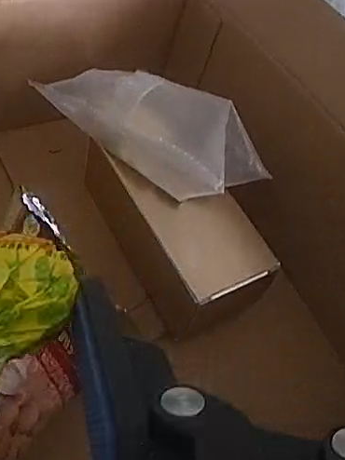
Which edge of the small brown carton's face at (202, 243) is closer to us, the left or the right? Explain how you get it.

Normal (right, down, forward): x=0.25, y=-0.55, z=-0.79
Result: the left edge

